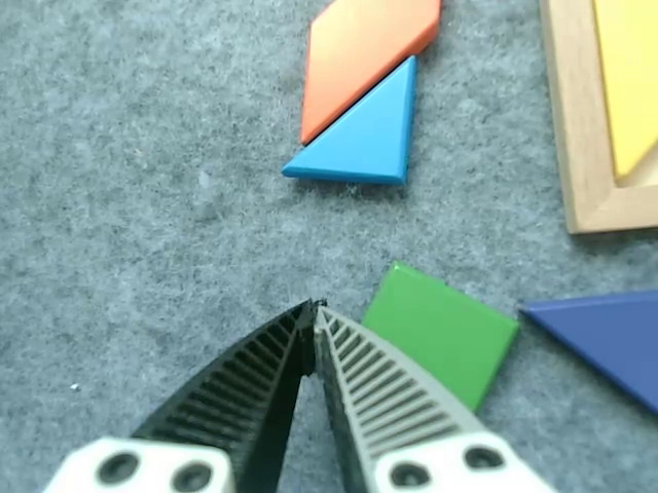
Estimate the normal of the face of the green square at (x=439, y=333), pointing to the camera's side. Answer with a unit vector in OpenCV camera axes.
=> x=-0.21, y=-0.06, z=-0.98
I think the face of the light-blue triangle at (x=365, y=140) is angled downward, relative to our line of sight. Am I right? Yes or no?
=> No
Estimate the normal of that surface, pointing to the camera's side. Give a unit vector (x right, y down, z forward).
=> x=-0.19, y=-0.10, z=-0.98
